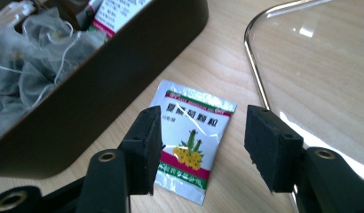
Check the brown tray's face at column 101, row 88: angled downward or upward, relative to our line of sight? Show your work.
Normal (right, down, forward): x=0.71, y=0.55, z=-0.43
Result: Downward
